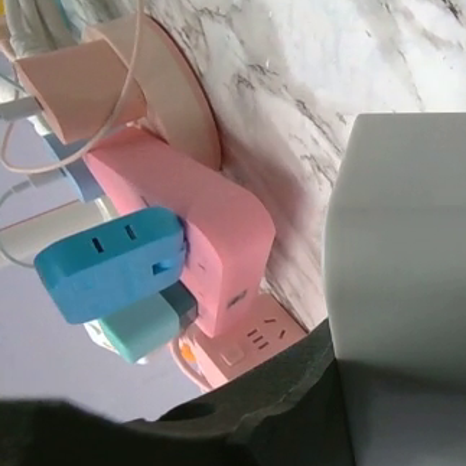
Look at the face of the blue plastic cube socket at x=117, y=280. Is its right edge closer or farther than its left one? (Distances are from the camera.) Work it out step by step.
Normal (right, down, forward): (0.50, 0.78, -0.37)
Result: farther
